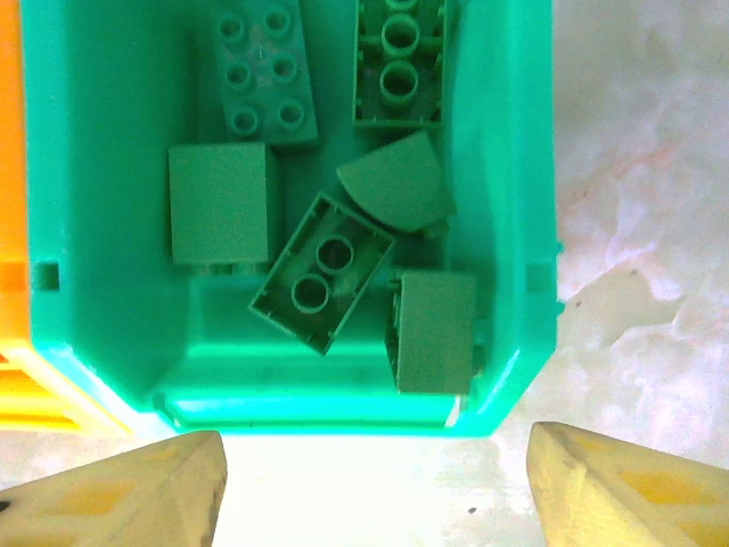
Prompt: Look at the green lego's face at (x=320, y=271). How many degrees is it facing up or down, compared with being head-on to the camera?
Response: 3° up

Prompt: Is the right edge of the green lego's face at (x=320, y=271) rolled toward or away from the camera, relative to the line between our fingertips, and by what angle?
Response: 0°

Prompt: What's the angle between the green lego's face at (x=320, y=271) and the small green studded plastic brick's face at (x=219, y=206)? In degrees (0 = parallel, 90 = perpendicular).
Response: 4°

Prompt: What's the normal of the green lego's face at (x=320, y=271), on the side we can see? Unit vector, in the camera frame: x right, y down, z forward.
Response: x=-0.02, y=-0.04, z=-1.00

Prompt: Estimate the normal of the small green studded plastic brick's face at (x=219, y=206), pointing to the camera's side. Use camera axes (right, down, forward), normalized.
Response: x=-0.04, y=0.03, z=-1.00

